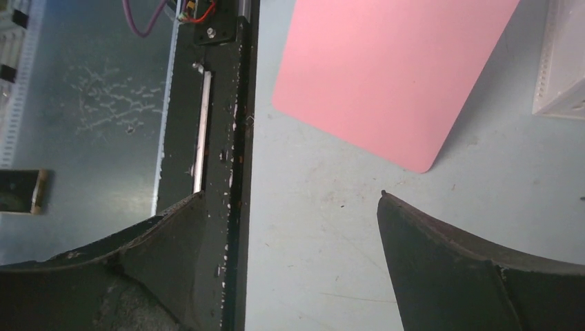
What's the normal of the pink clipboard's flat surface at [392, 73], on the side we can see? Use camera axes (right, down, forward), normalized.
(-0.48, 0.31, -0.82)
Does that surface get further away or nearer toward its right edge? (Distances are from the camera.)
Nearer.
